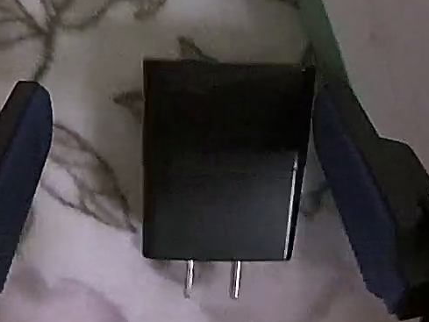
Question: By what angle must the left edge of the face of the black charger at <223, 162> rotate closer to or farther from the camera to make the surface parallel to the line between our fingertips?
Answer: turn it 3 degrees closer to the camera

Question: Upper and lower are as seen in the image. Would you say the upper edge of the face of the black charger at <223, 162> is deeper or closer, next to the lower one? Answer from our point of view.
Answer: closer

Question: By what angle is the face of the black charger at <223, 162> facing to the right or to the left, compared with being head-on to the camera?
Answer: 3 degrees to the right

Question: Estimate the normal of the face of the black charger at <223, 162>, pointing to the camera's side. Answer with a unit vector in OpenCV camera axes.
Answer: [0.03, 0.29, -0.96]

